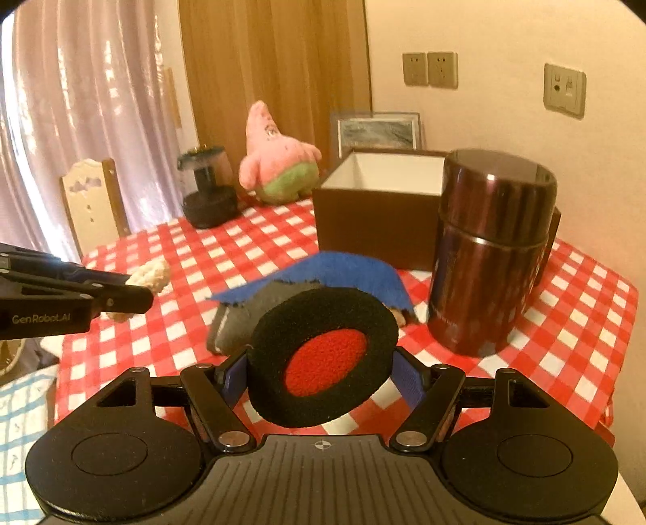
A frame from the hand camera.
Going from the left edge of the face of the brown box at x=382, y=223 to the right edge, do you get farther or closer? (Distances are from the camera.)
Closer
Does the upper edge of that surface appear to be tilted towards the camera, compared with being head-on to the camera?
Yes
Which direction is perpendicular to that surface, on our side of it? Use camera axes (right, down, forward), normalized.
[-0.32, 0.57, -0.75]
